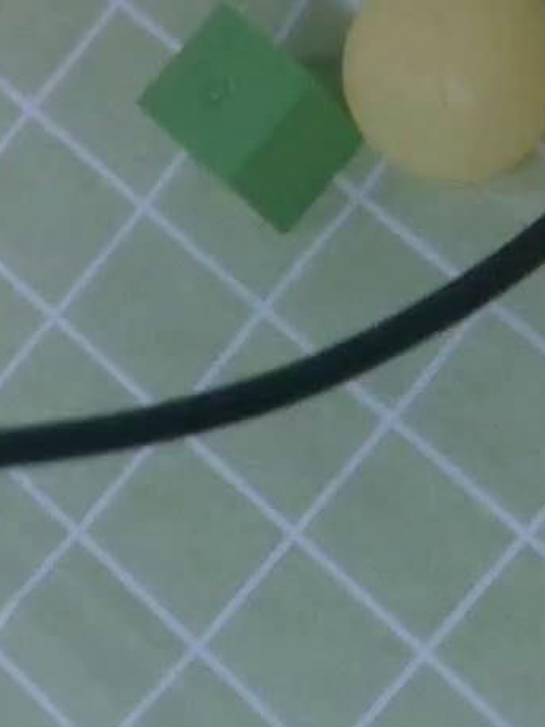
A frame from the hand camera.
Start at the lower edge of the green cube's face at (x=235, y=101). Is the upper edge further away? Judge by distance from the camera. yes
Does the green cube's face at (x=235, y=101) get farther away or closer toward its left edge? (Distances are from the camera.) farther away
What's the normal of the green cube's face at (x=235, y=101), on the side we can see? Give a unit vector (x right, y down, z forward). (-0.39, -0.29, -0.87)
